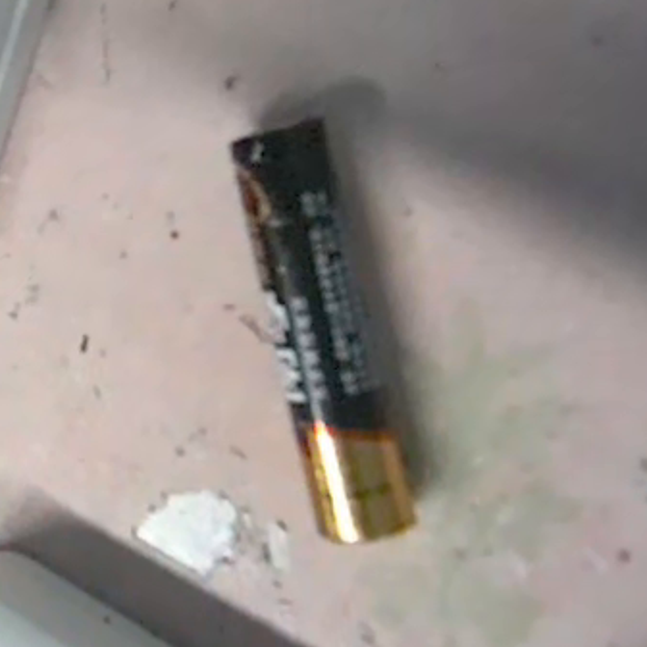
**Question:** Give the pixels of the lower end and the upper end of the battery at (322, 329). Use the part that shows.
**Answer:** (372, 540) and (273, 128)

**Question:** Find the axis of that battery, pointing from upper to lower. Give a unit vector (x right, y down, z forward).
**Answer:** [0.21, 0.97, 0.15]

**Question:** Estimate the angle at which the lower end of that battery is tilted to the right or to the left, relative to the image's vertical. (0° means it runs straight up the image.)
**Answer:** right by 14 degrees

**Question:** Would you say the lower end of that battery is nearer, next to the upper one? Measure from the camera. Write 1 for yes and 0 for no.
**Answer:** 0

